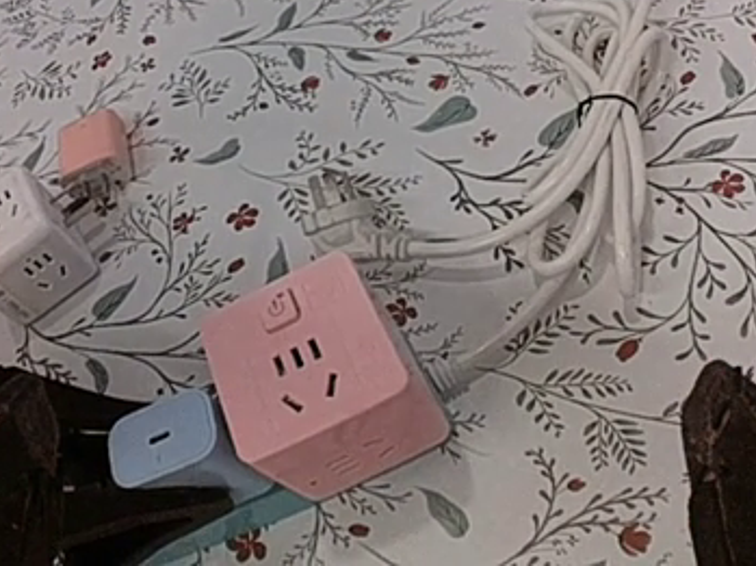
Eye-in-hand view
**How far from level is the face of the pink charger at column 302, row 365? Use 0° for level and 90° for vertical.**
2°.

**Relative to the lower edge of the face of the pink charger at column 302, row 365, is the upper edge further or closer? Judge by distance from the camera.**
Further.

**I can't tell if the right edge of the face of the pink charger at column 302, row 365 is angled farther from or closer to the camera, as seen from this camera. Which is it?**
Closer.

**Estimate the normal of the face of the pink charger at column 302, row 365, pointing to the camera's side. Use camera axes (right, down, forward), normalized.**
(-0.25, -0.42, -0.87)

